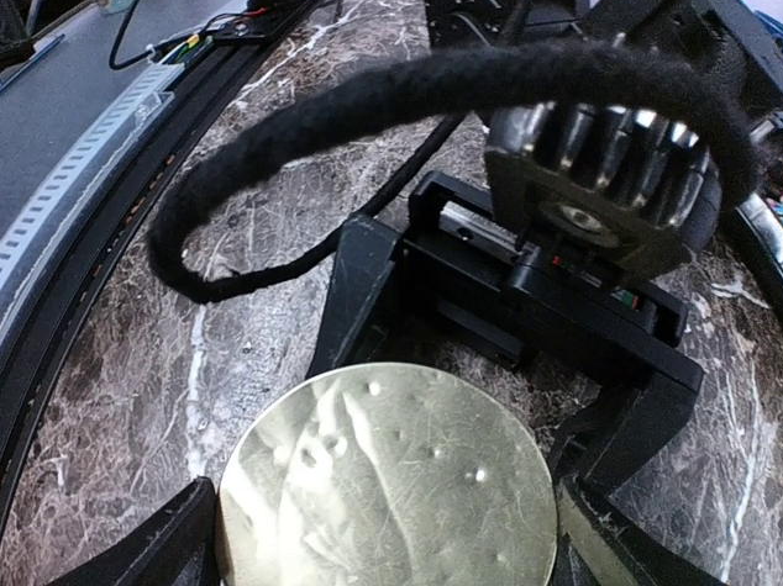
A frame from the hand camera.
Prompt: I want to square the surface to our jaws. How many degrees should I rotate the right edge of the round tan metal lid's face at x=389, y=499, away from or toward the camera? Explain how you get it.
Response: Normal (right, down, forward): (0.06, -0.59, -0.80)
Line between the fingertips: (1.00, -0.01, 0.01)
Result: Turn it 3° toward the camera

